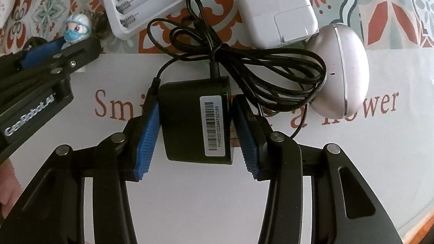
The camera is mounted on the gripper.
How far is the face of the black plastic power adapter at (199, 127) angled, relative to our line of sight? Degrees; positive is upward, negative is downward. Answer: -23
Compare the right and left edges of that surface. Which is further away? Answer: left
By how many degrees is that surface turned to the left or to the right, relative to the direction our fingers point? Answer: 14° left
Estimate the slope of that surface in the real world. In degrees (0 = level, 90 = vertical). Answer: 8°
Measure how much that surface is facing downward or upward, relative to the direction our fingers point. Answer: 14° up
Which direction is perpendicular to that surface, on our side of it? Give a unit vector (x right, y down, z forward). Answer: [-0.13, 0.36, -0.92]
